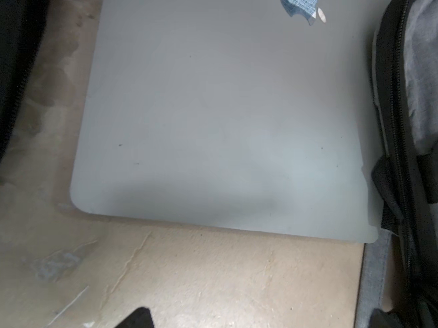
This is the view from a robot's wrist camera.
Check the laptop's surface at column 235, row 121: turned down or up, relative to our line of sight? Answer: Up
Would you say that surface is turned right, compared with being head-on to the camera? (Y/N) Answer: Y
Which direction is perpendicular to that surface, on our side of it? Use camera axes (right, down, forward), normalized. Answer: (0.21, -0.11, -0.97)
